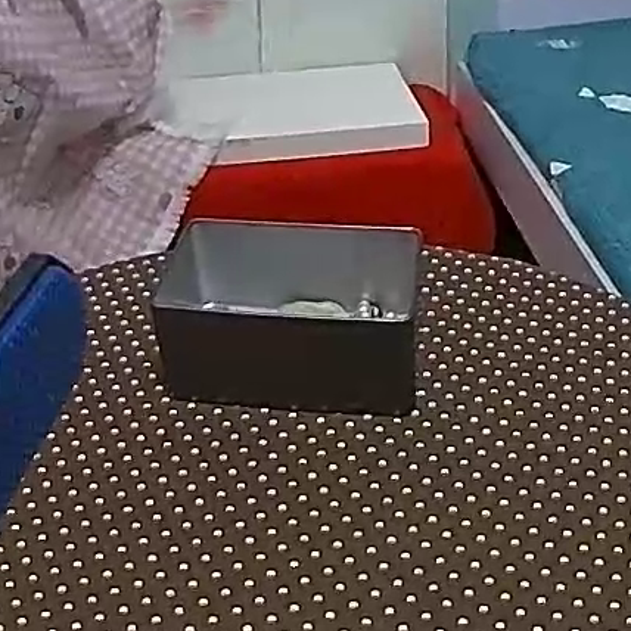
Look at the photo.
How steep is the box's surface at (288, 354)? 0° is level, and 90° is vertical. 90°
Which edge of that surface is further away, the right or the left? Left
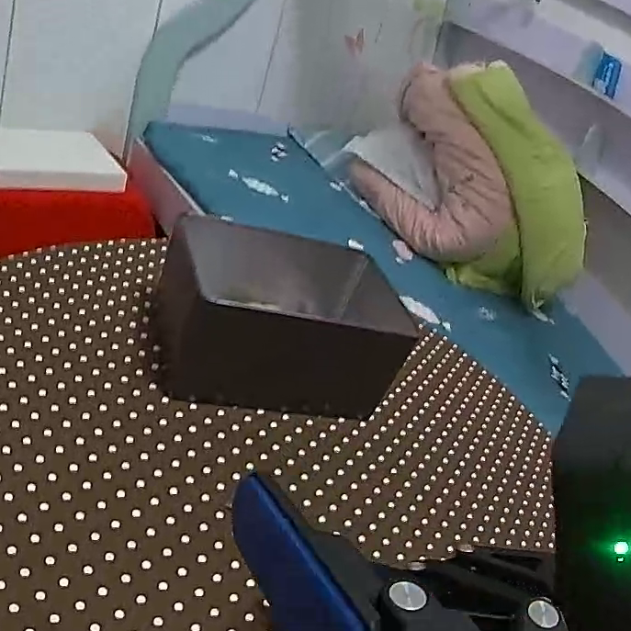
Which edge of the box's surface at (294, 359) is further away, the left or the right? Right
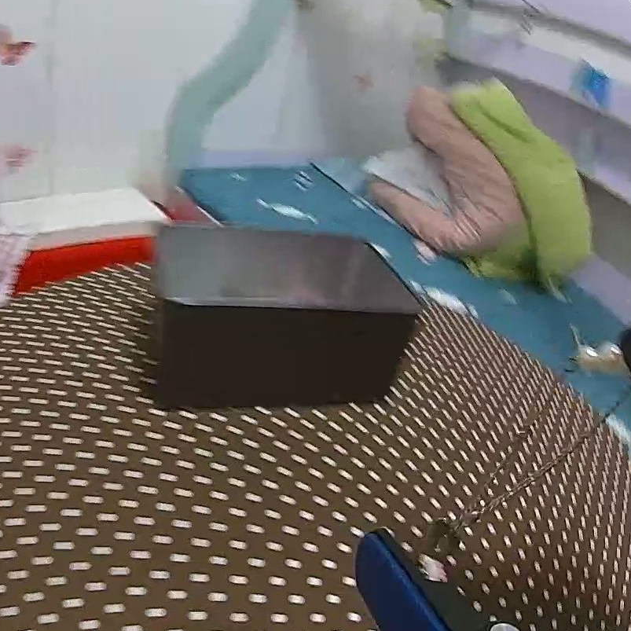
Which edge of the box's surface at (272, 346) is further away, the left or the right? Right
